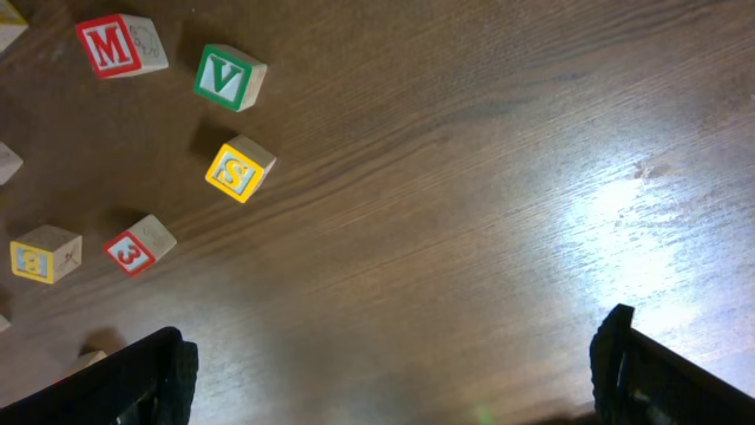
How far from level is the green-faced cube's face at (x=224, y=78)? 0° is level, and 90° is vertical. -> 1 deg
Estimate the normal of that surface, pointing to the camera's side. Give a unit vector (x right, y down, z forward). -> [-0.03, 0.39, -0.92]
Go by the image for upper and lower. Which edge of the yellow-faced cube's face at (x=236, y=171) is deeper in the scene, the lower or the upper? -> Lower
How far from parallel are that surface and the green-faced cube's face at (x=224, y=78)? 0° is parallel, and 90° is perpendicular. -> 0 deg
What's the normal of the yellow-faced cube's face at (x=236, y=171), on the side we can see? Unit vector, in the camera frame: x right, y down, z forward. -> [-0.03, 0.39, -0.92]
